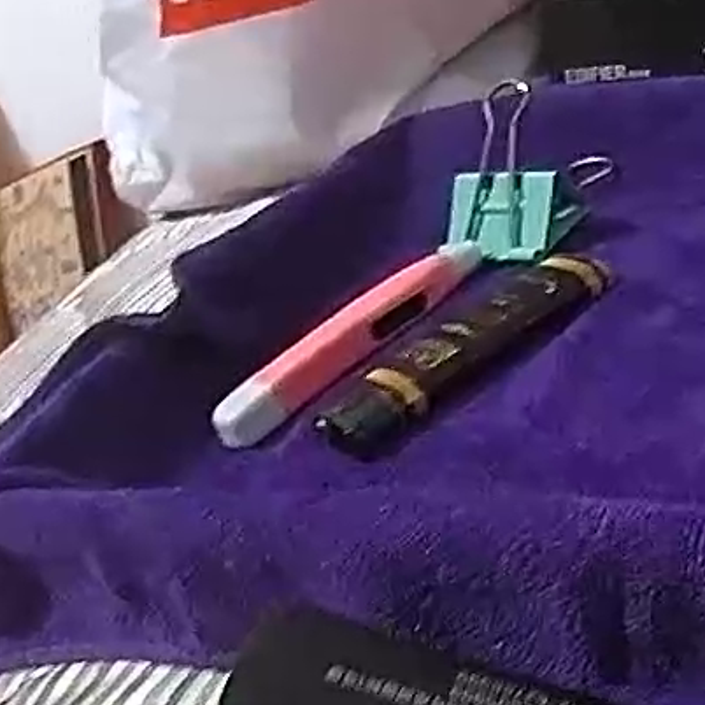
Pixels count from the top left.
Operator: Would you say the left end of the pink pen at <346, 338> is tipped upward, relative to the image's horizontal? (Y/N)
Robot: N
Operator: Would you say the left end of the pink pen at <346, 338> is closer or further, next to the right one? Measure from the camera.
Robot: Closer.
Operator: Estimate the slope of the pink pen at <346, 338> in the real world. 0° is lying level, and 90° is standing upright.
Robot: 1°.
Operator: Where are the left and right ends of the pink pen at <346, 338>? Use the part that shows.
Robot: <219, 440> and <479, 246>
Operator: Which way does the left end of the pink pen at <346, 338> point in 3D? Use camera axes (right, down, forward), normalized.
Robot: [-0.74, 0.53, -0.42]
